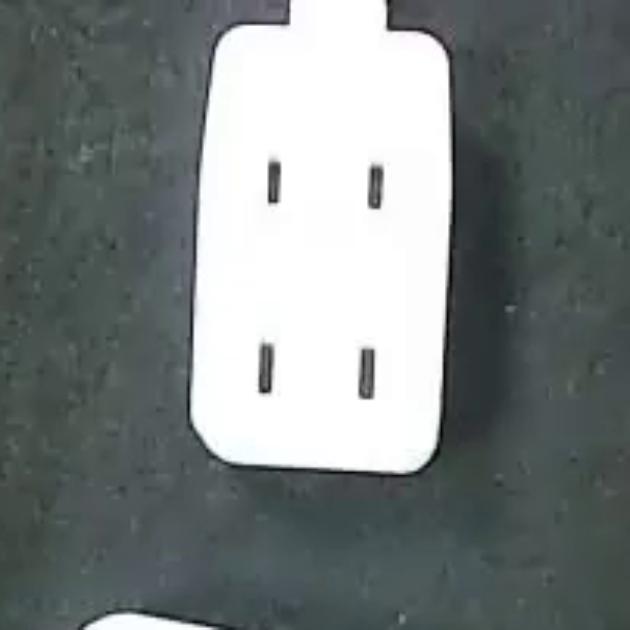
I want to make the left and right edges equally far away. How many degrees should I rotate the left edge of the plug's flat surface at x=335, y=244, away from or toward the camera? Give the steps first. Normal (right, down, forward): x=-0.15, y=-0.22, z=-0.96
Result: Turn it toward the camera by 8°
